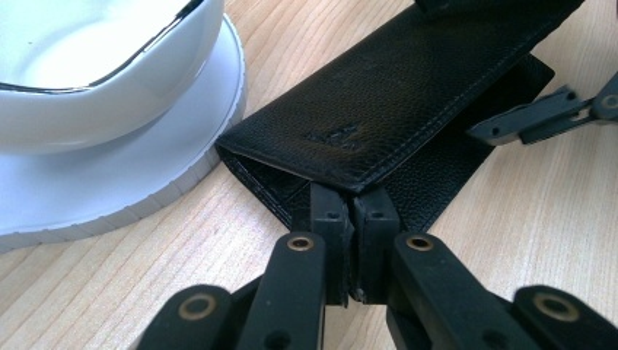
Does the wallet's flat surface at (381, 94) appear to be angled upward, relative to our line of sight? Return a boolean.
True
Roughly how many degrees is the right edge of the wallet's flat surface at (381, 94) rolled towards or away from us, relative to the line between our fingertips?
16 deg towards us.
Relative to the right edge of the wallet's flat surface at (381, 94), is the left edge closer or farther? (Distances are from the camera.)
Farther.
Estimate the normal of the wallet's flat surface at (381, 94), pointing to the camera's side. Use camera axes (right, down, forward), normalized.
x=-0.27, y=-0.69, z=-0.68
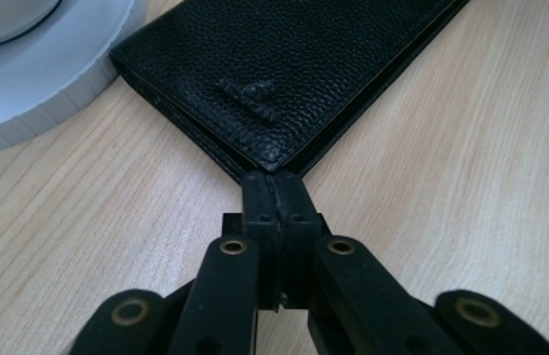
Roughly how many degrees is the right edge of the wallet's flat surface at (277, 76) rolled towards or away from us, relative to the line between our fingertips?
0 deg.
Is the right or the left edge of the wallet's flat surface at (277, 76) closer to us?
The left edge.
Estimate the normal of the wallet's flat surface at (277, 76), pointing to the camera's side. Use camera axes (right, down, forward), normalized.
x=0.12, y=-0.39, z=-0.91
